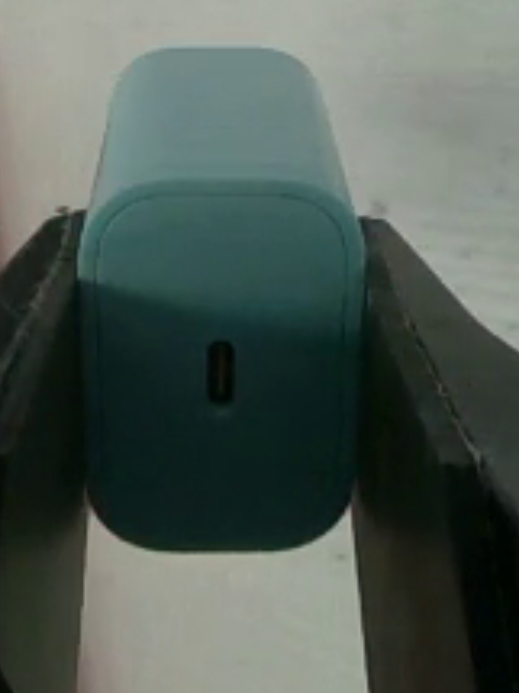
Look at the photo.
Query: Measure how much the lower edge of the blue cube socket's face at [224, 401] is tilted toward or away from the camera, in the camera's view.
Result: away from the camera by 30°
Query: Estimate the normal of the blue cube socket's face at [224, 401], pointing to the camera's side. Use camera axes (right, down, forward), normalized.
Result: [0.02, 0.46, -0.89]
